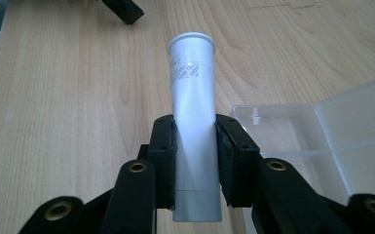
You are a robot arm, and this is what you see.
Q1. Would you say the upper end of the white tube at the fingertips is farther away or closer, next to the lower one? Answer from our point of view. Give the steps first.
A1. Ends: upper (191, 32); lower (199, 222)
Axis, lower to upper (right, down, forward): [-0.04, -0.97, 0.25]
Result: farther away

